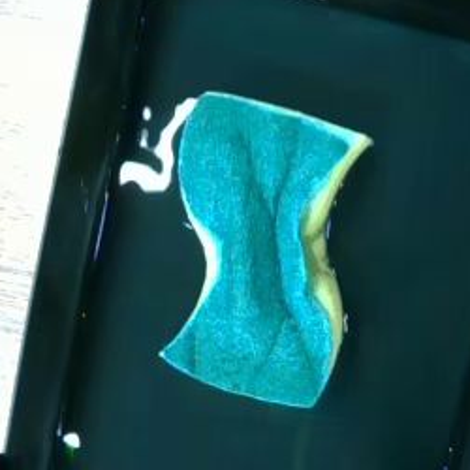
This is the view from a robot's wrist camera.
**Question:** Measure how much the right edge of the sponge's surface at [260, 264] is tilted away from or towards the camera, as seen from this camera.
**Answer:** 8° towards the camera.

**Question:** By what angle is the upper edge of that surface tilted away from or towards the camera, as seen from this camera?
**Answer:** 7° towards the camera.

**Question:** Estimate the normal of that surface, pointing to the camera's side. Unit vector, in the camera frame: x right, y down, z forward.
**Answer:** x=-0.17, y=0.07, z=-0.98

